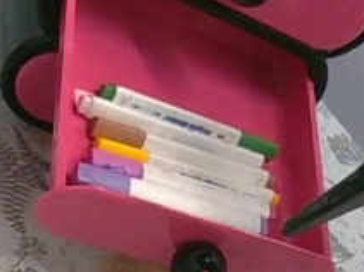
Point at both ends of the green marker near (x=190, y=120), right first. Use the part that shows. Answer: (x=278, y=152) and (x=100, y=88)
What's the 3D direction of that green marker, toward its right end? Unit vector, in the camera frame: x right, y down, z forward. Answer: (0.86, 0.28, 0.43)
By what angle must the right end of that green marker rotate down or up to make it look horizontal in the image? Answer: Turn it up by 20°.
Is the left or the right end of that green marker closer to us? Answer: Left.
